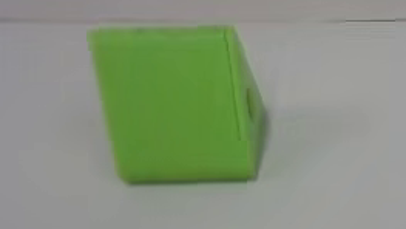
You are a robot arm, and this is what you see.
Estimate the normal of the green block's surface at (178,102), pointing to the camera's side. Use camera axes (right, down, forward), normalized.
x=-0.21, y=0.14, z=-0.97

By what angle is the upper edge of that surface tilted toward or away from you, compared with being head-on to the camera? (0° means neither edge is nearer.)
8° toward

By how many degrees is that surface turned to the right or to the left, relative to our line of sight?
14° left

